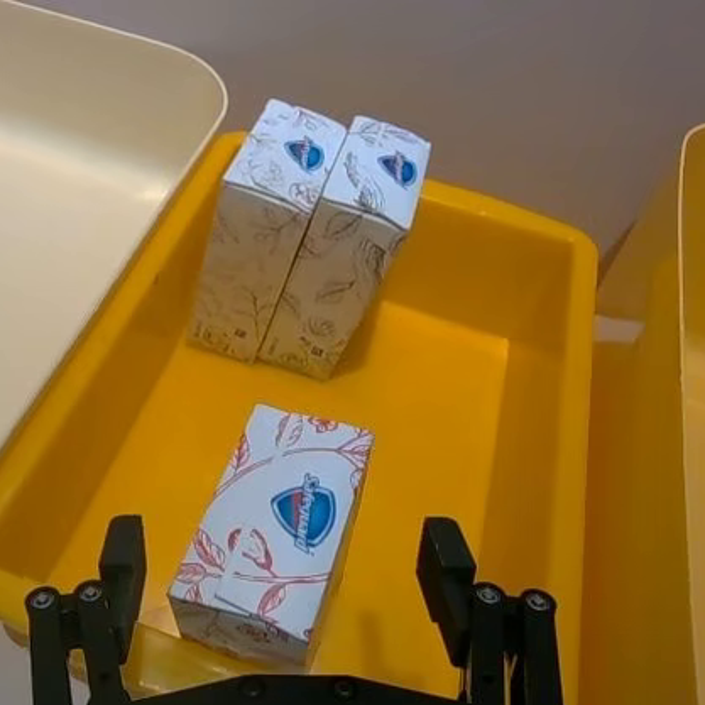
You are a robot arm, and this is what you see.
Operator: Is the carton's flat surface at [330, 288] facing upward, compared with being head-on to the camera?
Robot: no
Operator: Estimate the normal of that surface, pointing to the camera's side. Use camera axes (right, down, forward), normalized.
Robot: x=-0.19, y=0.71, z=-0.67
